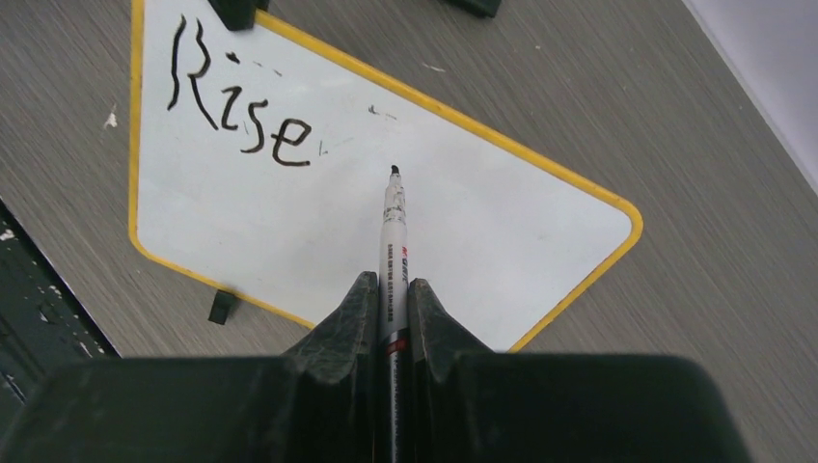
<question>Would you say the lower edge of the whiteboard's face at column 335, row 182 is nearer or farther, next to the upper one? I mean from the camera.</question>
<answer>farther</answer>
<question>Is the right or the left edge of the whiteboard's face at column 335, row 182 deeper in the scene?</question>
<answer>left</answer>
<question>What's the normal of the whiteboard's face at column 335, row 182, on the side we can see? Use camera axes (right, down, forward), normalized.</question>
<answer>(-0.17, 0.58, -0.80)</answer>
